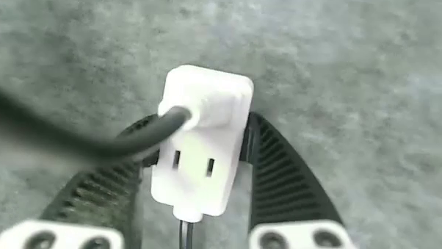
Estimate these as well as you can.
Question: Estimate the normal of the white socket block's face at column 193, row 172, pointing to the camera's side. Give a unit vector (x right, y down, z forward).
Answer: (-0.12, 0.25, -0.96)

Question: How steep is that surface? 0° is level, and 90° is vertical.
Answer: 4°

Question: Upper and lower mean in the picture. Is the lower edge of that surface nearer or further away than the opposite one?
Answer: Further away

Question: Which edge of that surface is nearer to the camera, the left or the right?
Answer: The right edge

